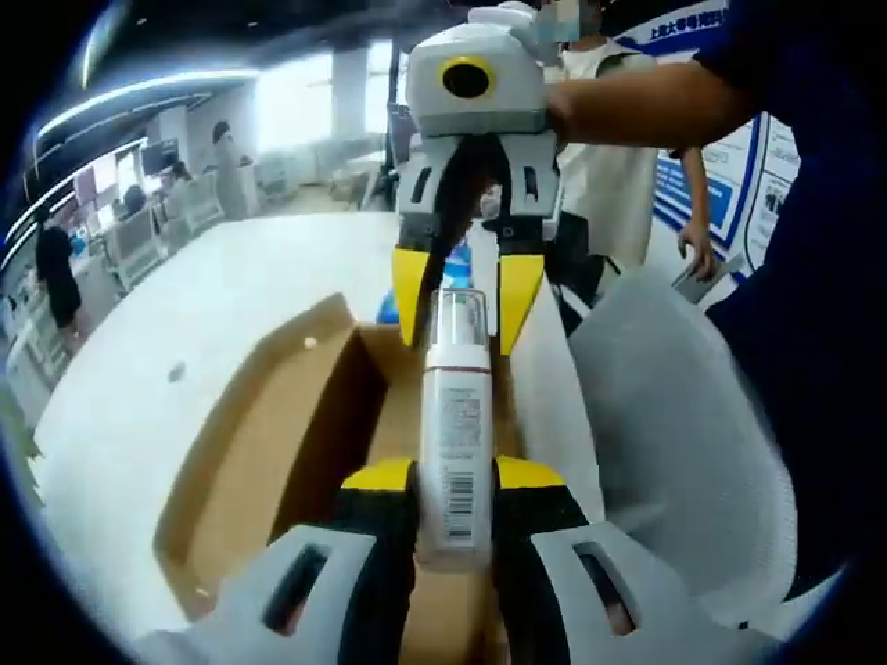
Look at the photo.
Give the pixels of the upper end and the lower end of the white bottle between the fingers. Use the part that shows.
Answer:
(457, 290) and (457, 571)
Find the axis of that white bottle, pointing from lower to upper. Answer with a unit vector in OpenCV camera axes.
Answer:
(0.02, -0.86, 0.51)
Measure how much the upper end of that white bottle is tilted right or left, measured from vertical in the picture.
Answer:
0°
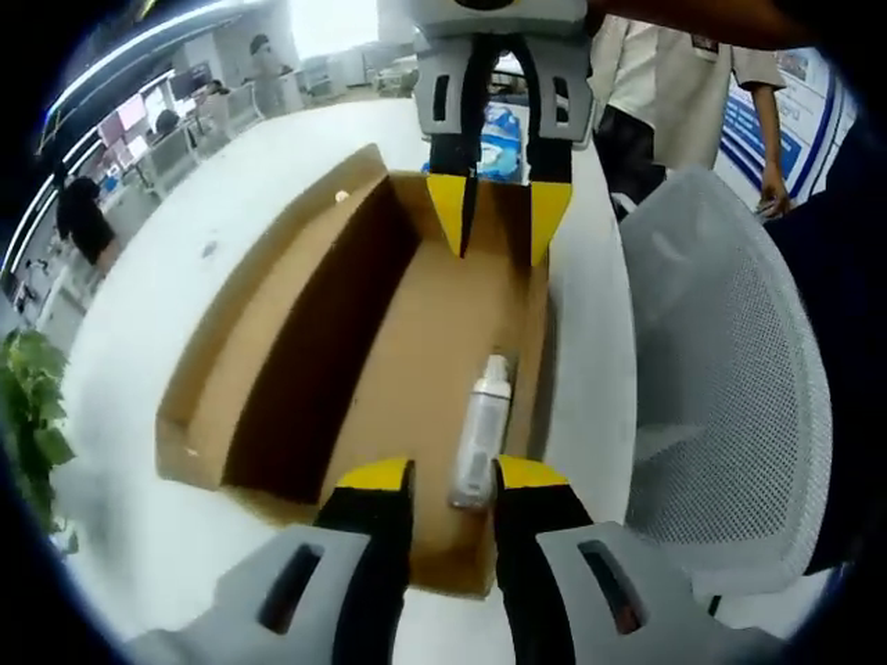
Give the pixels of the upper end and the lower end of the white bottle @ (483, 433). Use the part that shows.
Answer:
(502, 355) and (463, 508)
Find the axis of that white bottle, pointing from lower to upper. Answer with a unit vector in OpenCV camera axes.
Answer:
(0.28, -0.83, 0.48)
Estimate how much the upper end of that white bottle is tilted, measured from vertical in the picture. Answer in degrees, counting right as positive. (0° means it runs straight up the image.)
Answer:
14
